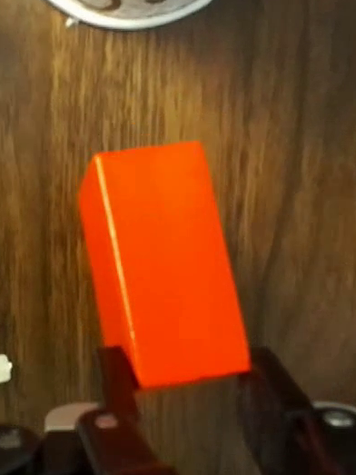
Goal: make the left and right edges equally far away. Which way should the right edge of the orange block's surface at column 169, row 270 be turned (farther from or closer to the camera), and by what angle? Turn it 17° closer to the camera
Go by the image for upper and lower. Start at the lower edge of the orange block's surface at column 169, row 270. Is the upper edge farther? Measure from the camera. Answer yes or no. Yes
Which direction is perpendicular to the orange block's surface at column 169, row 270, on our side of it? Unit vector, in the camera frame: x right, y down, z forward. (0.30, -0.26, -0.92)
